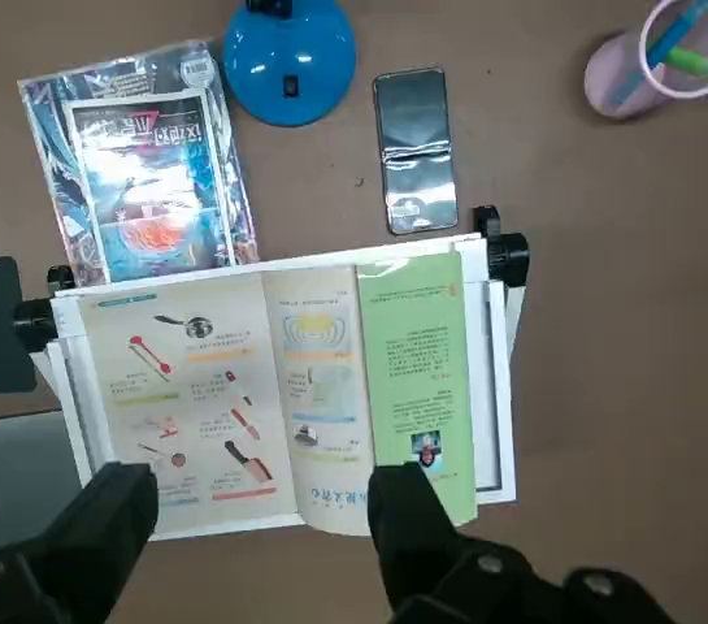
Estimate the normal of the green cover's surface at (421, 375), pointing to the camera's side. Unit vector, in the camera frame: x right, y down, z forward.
(0.26, 0.13, -0.96)
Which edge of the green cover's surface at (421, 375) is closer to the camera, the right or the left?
the left edge
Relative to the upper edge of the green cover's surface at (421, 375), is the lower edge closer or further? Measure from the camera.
further
